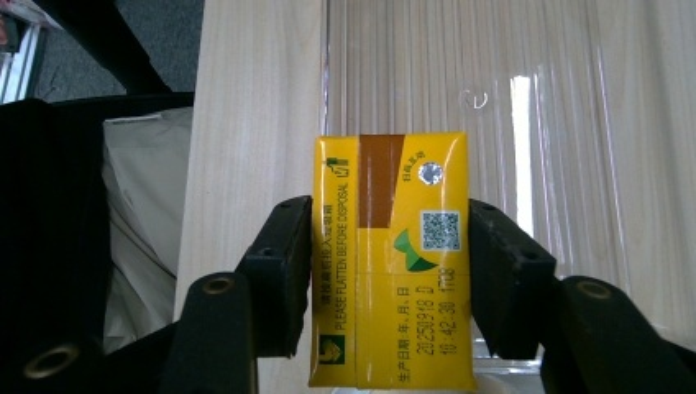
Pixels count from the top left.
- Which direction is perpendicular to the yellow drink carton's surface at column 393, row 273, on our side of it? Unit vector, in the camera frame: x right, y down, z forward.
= x=-0.01, y=-0.15, z=-0.99
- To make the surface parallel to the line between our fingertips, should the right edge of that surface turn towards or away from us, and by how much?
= Turn it away from us by 1°.
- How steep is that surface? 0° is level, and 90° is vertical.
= 3°.
